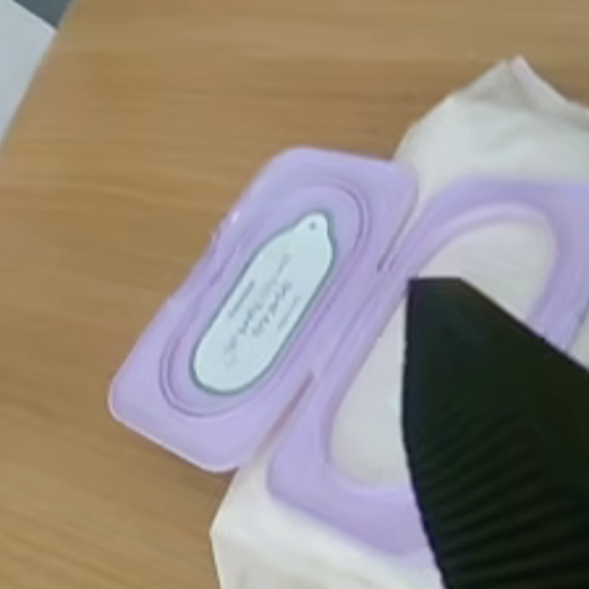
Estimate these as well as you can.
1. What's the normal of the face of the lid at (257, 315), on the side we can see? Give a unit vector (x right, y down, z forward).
(-0.53, -0.49, -0.69)
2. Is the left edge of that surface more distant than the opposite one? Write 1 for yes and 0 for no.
1
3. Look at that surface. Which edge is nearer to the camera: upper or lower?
lower
